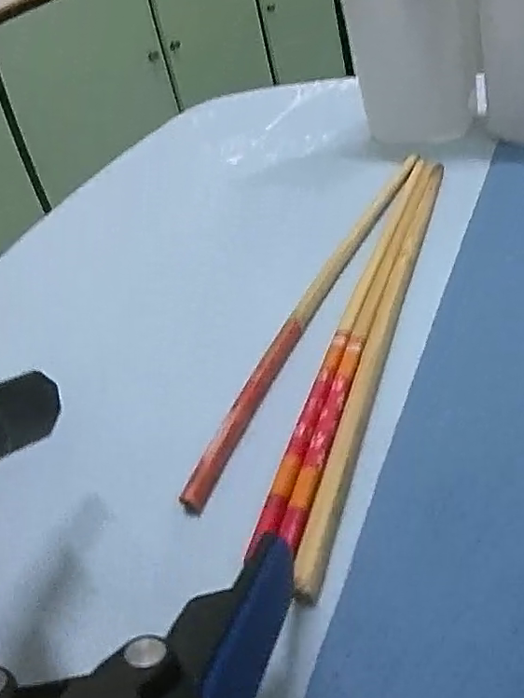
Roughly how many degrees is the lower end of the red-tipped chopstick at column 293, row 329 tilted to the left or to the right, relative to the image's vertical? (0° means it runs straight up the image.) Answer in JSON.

{"direction": "left", "degrees": 33}

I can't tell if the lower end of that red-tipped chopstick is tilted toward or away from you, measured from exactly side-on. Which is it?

Toward.

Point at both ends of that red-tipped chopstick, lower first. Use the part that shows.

column 185, row 509 and column 414, row 156

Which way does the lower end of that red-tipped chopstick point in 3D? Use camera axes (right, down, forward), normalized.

x=-0.44, y=0.66, z=-0.61

